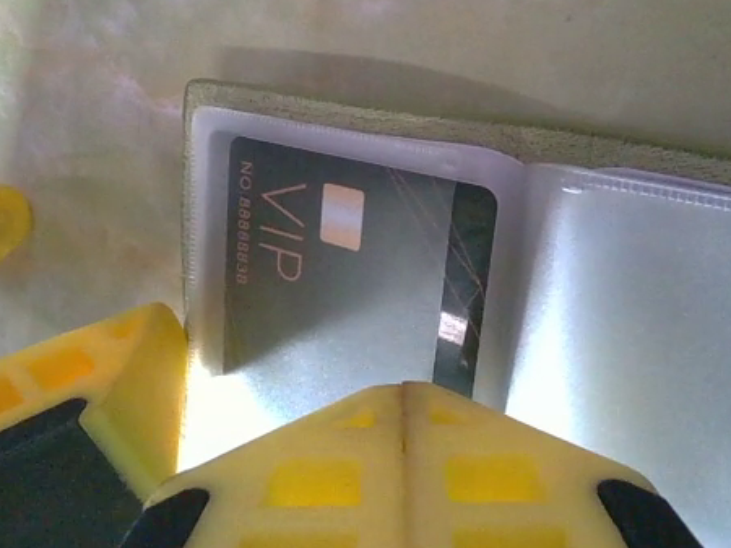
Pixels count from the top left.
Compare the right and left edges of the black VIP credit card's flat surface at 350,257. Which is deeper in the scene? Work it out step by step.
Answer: Normal (right, down, forward): (-0.54, 0.31, -0.78)
Result: the left edge
